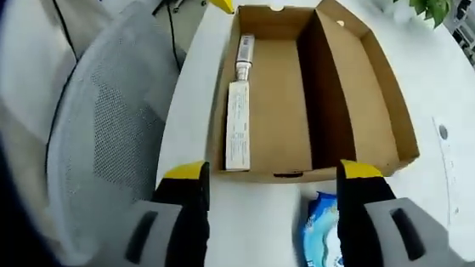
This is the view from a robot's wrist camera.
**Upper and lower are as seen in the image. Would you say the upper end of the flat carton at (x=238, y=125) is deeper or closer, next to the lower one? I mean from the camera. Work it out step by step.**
Ends: upper (x=240, y=80); lower (x=237, y=170)
Axis, lower to upper (right, down, forward): (0.03, -0.94, 0.33)
Result: deeper

